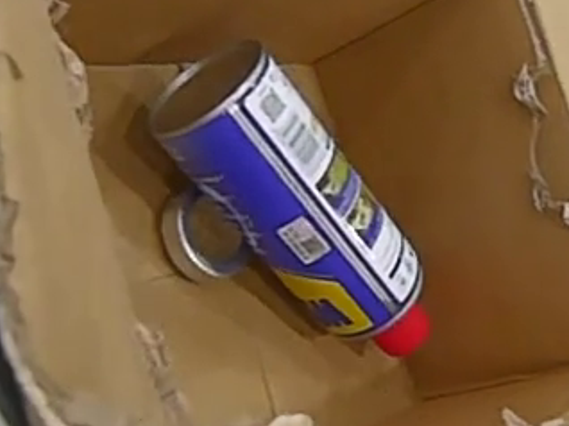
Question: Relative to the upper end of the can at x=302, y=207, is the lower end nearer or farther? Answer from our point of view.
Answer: Farther.

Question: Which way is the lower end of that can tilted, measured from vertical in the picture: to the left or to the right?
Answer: To the right.

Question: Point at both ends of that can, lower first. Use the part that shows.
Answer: x=416, y=347 and x=188, y=67

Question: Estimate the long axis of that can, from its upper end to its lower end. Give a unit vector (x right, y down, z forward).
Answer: x=0.56, y=0.67, z=0.49

